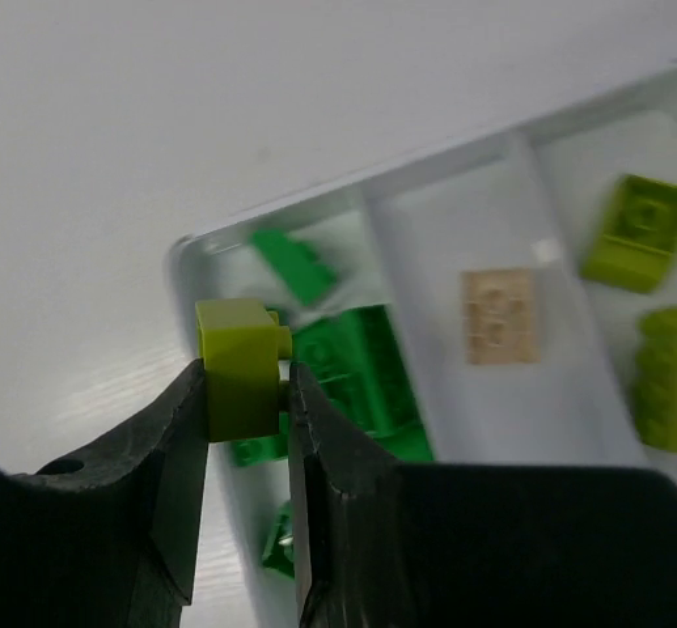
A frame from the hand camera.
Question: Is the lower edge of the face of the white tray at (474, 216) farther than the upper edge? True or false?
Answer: False.

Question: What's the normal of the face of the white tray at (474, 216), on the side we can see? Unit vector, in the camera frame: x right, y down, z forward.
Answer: [-0.11, -0.08, -0.99]

